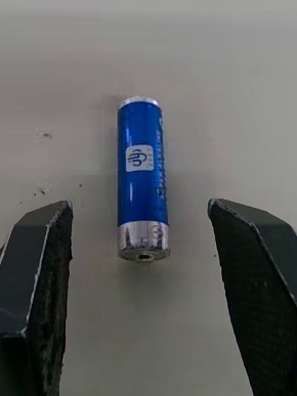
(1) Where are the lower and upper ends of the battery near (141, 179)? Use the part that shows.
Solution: (144, 262) and (138, 96)
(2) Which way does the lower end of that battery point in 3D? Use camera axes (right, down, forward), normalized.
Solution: (0.03, 0.92, -0.40)
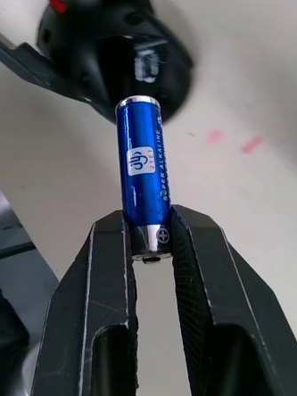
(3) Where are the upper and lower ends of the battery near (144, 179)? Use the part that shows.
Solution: (137, 95) and (151, 261)
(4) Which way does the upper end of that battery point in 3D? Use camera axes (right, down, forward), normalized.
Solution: (-0.08, -0.95, 0.29)
